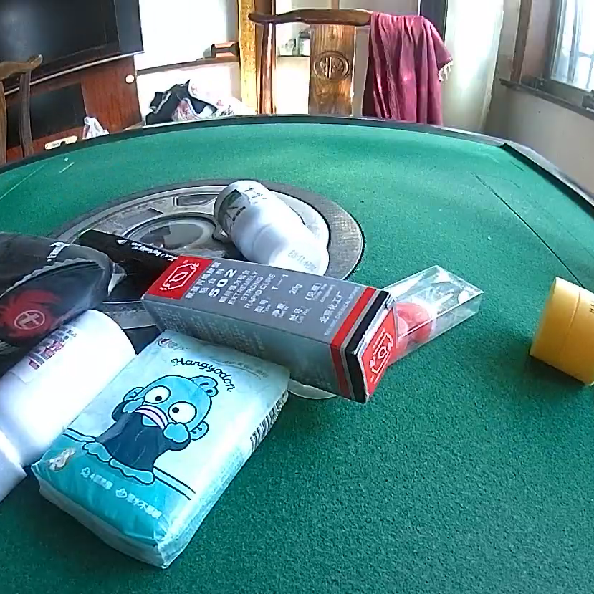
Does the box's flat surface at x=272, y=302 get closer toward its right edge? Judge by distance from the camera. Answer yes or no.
Yes
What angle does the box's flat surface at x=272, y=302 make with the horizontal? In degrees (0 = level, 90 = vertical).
16 degrees
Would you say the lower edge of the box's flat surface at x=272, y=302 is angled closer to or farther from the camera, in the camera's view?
Closer
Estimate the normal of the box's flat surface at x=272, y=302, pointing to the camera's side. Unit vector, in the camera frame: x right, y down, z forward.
x=-0.21, y=-0.72, z=-0.66
